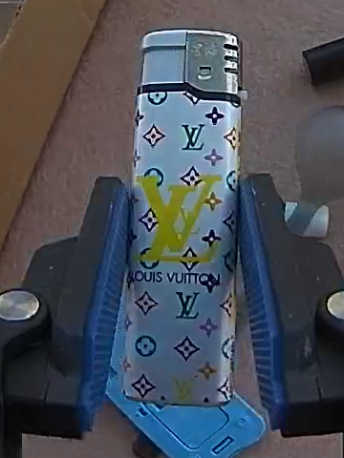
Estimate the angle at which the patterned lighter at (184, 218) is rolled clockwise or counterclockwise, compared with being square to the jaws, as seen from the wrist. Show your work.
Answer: Ends: upper (192, 30); lower (176, 404)
Axis, lower to upper (right, down, forward): [0.05, -1.00, 0.07]
Fingers: [0.01, -0.54, 0.84]
Result: 3 degrees clockwise
